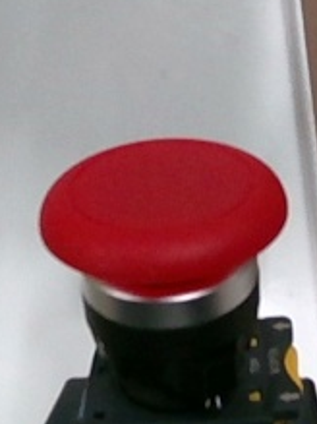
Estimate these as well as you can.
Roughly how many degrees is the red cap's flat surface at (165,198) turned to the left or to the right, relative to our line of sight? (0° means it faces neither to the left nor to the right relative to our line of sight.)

5° left

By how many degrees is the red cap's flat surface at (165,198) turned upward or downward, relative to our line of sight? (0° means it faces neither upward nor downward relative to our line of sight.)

55° up

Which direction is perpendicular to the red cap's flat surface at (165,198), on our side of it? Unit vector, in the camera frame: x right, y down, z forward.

[-0.05, -0.81, -0.58]

